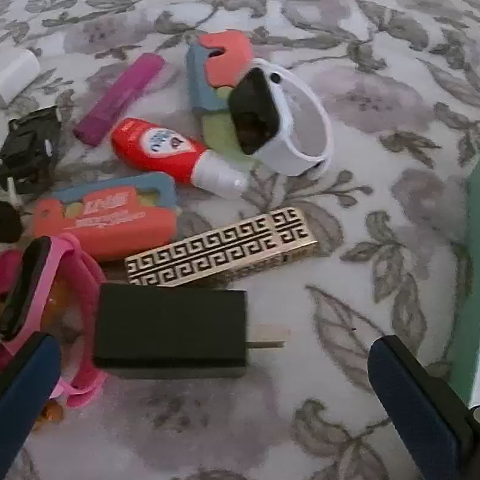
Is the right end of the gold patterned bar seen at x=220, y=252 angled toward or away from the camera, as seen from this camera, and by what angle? 2° away
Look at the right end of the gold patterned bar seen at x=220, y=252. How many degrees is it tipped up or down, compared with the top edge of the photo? 17° up
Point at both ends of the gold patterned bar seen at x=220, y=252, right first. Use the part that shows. x=313, y=224 and x=127, y=279
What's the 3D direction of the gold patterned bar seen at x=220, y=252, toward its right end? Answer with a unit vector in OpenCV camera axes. x=0.95, y=-0.28, z=0.10
